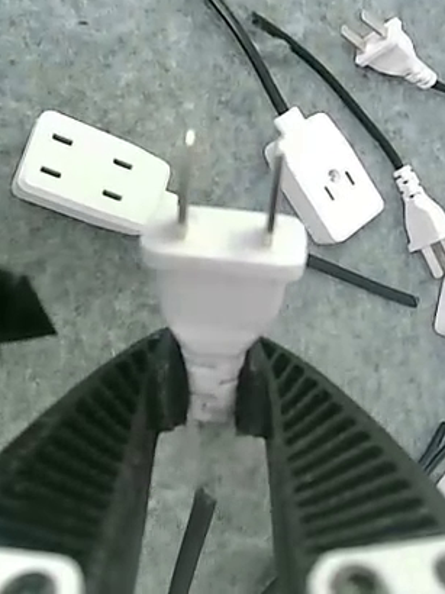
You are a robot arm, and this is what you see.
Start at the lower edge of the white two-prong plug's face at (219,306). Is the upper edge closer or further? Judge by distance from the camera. closer
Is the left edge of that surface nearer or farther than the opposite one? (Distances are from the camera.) farther
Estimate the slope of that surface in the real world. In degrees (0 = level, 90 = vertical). 59°
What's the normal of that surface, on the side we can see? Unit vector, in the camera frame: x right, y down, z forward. x=-0.09, y=0.80, z=-0.59
